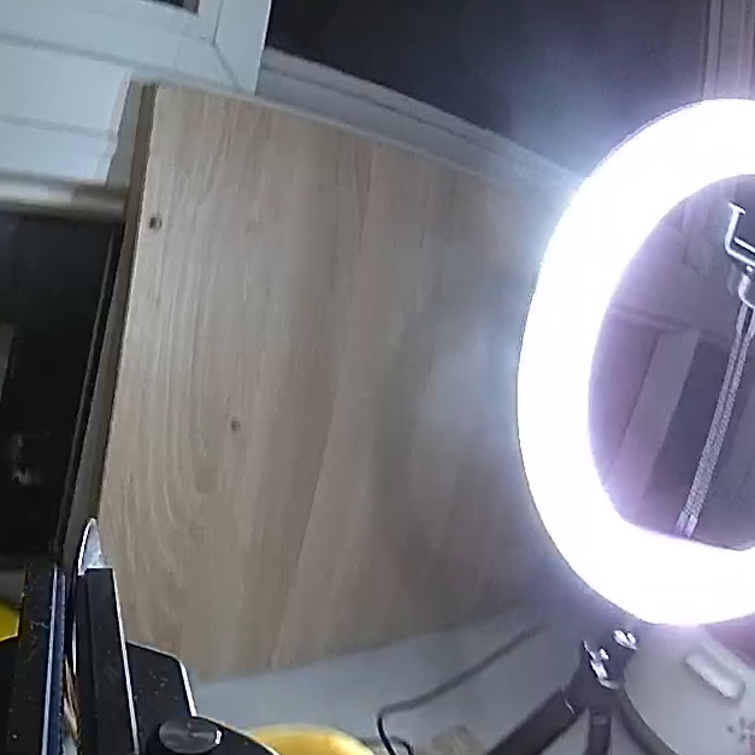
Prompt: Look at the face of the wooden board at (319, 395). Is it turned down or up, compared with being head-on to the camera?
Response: Down.

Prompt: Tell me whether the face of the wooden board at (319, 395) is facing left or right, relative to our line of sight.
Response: Right.

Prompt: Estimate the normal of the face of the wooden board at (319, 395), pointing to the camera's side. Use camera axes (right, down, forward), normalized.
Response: (0.68, 0.24, -0.70)

